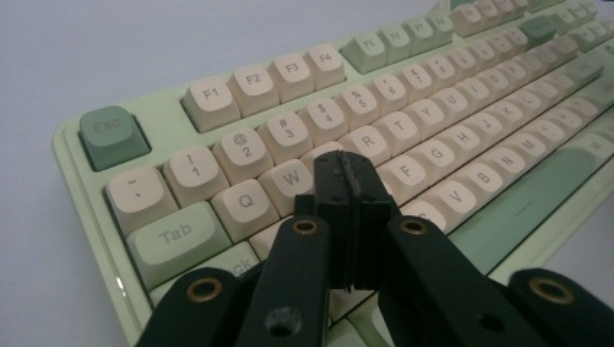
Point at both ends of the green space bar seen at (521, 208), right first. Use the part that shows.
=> (585, 151) and (465, 257)
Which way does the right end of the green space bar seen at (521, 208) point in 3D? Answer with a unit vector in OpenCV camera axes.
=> x=0.81, y=-0.40, z=0.44
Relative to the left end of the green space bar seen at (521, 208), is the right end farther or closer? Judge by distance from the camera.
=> Farther
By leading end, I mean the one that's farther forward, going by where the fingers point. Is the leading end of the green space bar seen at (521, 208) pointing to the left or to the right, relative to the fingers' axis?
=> To the right
